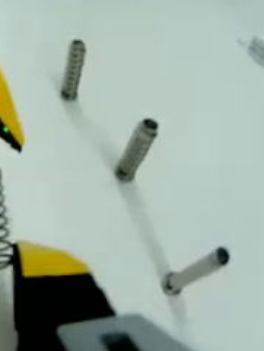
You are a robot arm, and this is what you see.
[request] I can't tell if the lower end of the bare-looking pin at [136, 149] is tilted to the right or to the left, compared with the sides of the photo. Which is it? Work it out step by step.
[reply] Ends: lower [119, 179]; upper [152, 119]
Result: to the left
